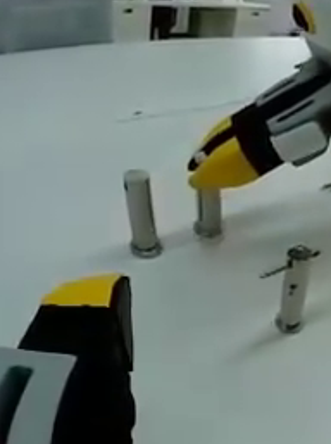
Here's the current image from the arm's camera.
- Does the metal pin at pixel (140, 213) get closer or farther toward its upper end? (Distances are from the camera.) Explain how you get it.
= Ends: upper (136, 169); lower (147, 257)
Axis, lower to upper (right, down, forward): (-0.06, -0.81, -0.59)
Result: closer
